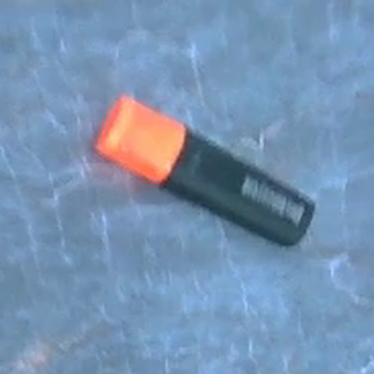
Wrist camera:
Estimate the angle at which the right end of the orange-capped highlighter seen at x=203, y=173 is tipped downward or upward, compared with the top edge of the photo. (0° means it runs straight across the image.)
Down by 28 degrees
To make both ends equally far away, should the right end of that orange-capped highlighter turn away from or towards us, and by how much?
Turn it towards us by 22 degrees
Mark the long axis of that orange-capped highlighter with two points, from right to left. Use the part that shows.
x=308, y=229 and x=104, y=120
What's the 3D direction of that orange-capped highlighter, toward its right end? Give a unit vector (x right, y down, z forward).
x=0.79, y=0.49, z=0.37
